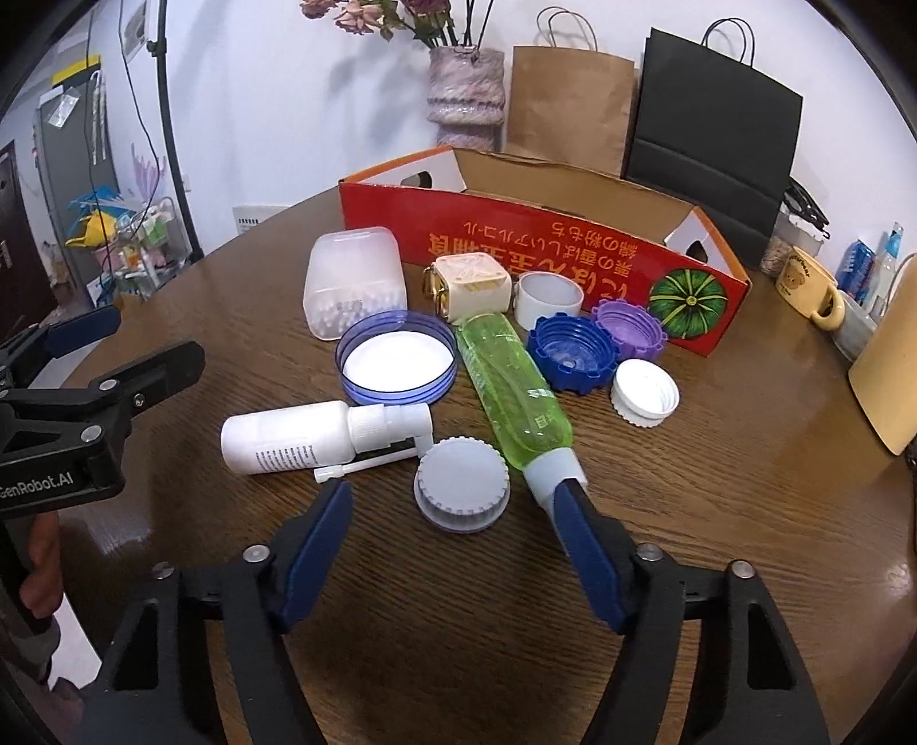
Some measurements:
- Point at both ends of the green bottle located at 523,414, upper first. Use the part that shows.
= 476,316 and 567,513
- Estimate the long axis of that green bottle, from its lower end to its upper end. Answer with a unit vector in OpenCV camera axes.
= (-0.26, -0.70, 0.66)
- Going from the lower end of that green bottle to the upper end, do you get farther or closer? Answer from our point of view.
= farther
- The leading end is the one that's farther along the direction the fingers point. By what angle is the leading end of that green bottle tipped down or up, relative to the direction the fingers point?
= up by 34°
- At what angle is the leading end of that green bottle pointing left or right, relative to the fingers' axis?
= left by 17°
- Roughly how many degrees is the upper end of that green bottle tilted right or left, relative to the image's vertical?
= left by 25°
